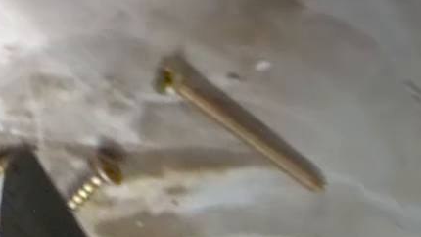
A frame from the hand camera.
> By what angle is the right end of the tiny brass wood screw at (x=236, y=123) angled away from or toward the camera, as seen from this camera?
36° away from the camera.
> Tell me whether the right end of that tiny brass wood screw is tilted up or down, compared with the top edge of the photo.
Down.
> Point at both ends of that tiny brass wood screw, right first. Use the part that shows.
(x=324, y=186) and (x=159, y=67)
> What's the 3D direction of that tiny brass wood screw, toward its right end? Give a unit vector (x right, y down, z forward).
x=0.70, y=0.45, z=0.56
